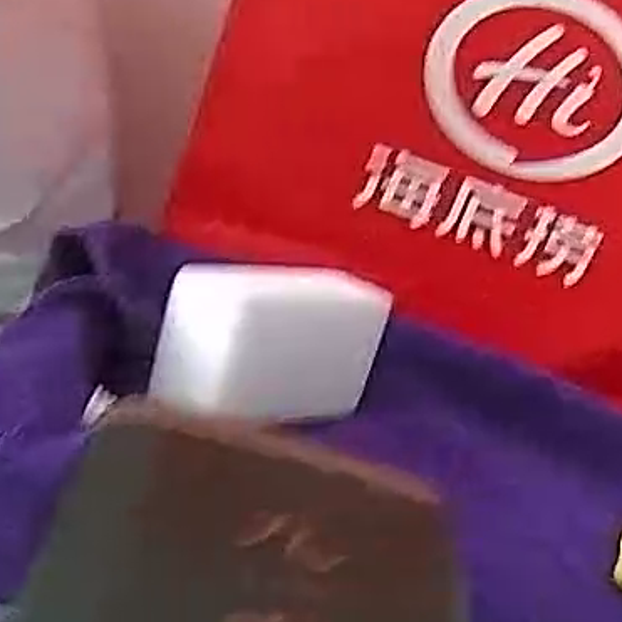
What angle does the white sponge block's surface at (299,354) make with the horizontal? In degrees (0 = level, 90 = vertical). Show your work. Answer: Normal (right, down, forward): (0.72, 0.32, -0.62)
Up: (0.34, -0.89, -0.29)
Result: 82 degrees
